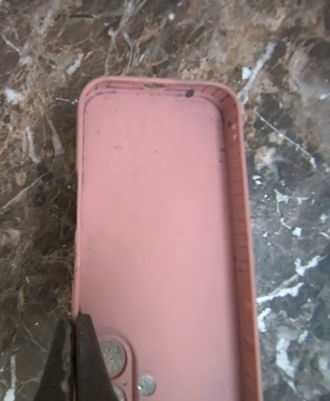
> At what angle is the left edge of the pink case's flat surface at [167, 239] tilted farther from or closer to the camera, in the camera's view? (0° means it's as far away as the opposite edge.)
closer by 25°
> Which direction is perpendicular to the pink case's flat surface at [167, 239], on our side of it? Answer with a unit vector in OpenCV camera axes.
[0.42, -0.07, -0.91]
